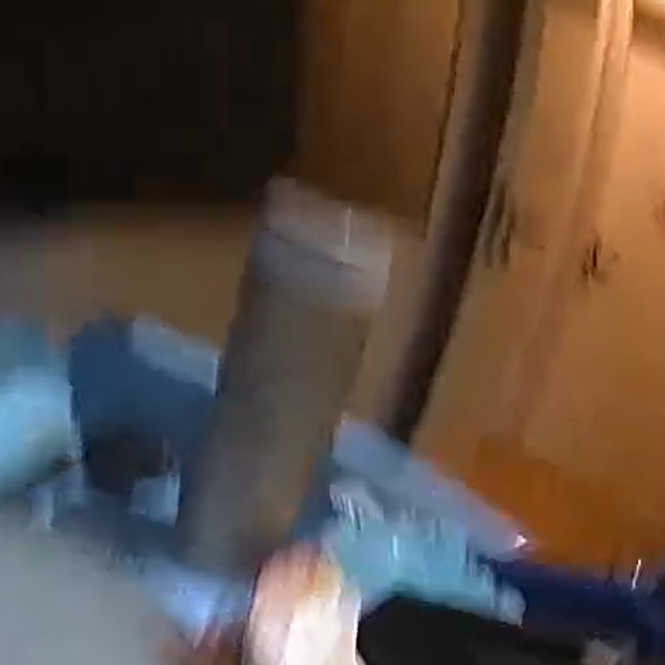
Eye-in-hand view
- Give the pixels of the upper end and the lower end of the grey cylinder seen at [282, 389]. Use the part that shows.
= [339, 200] and [211, 574]
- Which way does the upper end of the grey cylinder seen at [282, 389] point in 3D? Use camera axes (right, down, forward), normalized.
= x=0.35, y=-0.90, z=-0.25
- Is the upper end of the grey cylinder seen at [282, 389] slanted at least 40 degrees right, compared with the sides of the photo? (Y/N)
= N
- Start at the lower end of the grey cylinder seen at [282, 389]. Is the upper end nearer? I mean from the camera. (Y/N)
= Y
